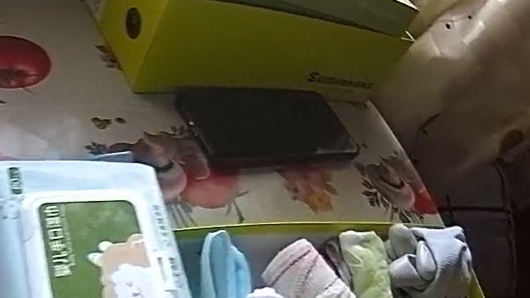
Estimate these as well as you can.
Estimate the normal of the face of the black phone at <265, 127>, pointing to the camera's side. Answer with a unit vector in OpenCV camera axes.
(0.46, -0.63, -0.62)
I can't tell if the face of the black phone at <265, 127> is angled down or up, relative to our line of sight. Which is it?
Up
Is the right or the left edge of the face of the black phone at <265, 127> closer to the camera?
The left edge
